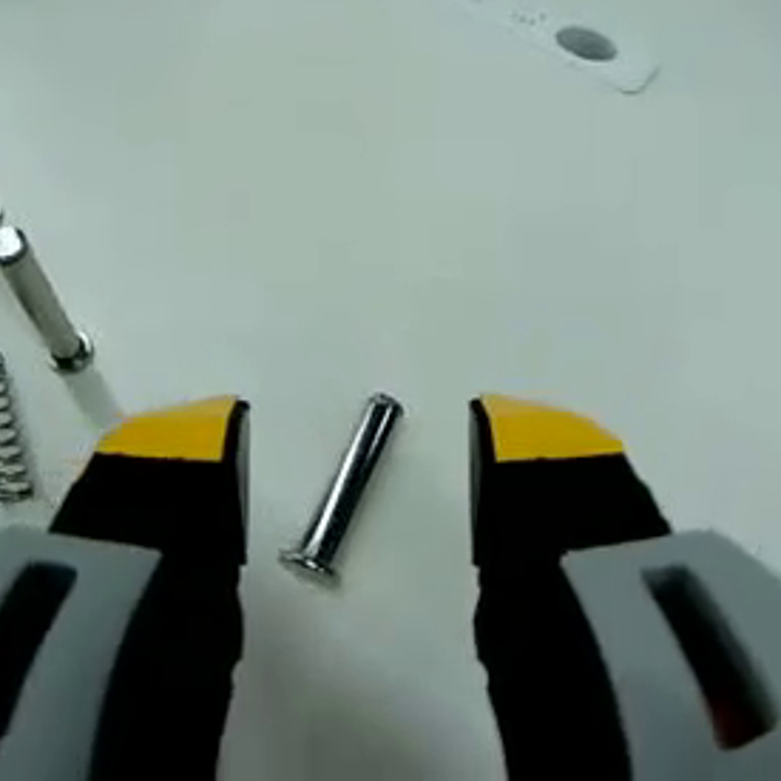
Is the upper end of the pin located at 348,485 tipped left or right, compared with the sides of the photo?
Right.
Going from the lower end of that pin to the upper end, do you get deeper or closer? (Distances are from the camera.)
Deeper.
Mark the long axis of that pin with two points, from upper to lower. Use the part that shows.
389,396 and 305,573
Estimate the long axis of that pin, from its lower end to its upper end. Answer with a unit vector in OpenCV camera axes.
x=0.32, y=-0.78, z=0.54
